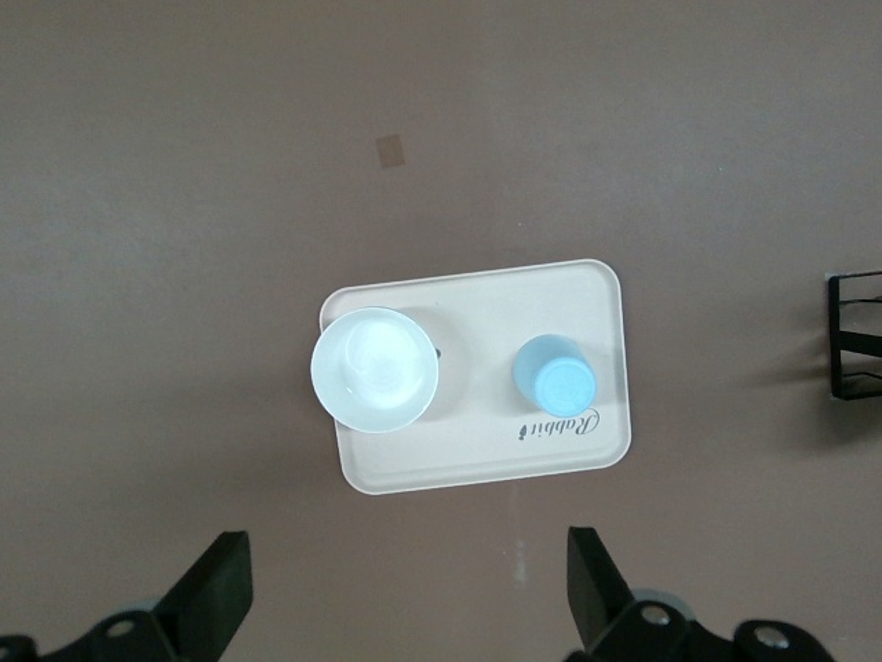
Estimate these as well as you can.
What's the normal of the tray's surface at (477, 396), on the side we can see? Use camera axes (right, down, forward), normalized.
(0.00, 0.12, -0.99)
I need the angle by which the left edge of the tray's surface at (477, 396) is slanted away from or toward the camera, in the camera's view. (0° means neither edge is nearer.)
toward by 4°
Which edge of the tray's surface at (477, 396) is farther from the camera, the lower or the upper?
lower
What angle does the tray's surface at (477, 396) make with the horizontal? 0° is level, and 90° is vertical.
0°
